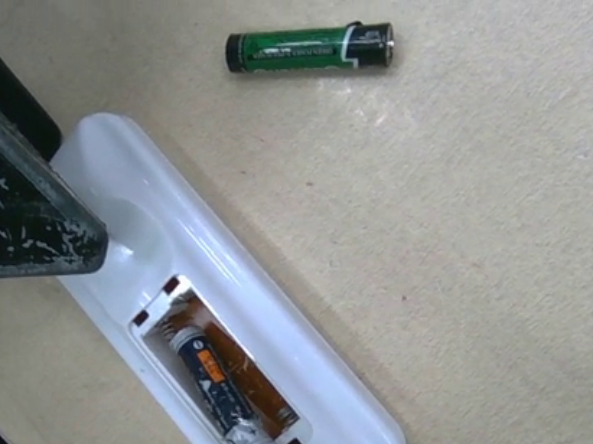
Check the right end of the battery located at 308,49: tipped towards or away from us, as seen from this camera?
towards us
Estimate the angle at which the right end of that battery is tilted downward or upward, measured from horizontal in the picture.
upward by 4°
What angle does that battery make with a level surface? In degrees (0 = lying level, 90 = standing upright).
2°
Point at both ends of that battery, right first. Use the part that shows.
393,43 and 225,55
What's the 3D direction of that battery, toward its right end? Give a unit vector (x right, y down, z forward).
(0.94, 0.05, -0.32)
